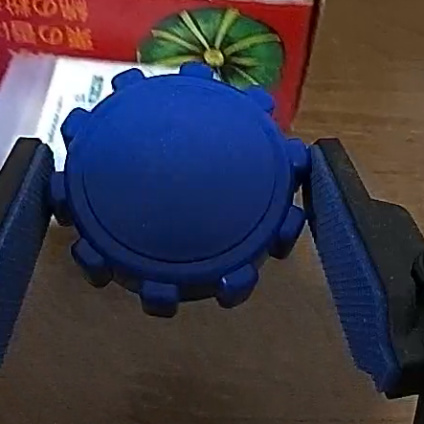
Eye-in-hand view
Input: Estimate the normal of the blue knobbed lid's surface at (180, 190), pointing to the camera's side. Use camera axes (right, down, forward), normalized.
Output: [0.07, -0.22, -0.97]
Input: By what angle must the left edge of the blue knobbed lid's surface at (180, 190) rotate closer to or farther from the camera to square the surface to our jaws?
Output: turn it 1° farther from the camera
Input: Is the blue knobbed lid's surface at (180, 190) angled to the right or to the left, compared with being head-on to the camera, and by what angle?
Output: 2° right
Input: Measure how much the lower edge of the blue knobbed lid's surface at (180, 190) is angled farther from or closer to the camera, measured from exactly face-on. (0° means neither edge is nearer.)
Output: 15° closer
